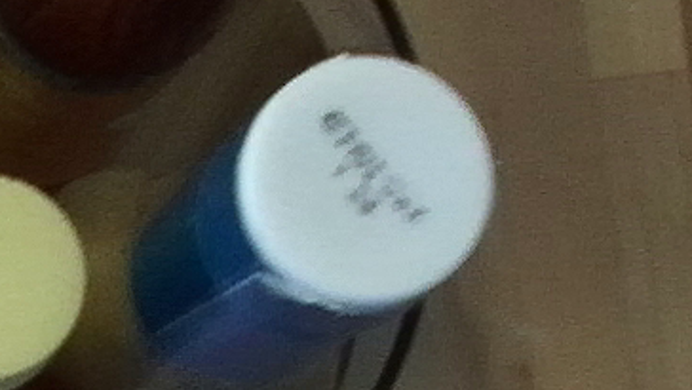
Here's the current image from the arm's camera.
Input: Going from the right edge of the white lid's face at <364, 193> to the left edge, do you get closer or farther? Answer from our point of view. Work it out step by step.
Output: Normal (right, down, forward): x=0.36, y=-0.32, z=-0.87
Result: Closer
